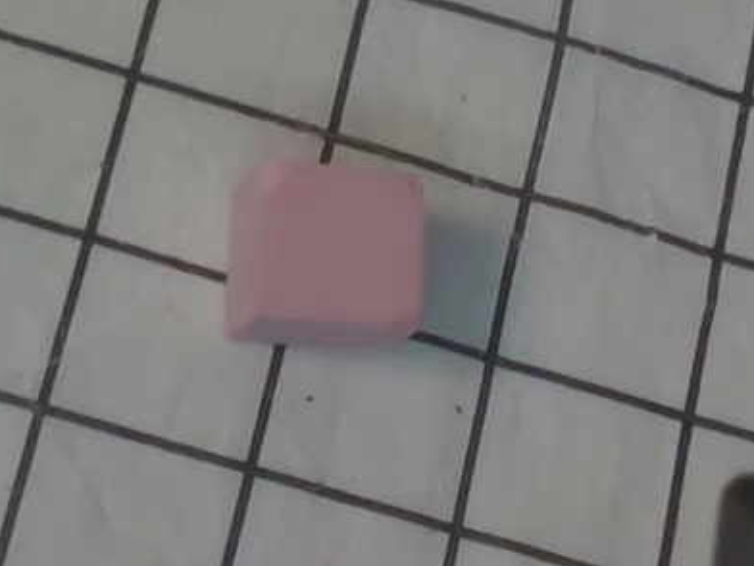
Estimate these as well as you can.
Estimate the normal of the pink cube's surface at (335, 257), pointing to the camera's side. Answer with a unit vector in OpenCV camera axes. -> x=0.26, y=-0.16, z=-0.95
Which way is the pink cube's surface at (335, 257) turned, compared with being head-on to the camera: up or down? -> up
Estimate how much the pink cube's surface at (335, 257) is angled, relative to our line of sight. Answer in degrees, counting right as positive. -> 14
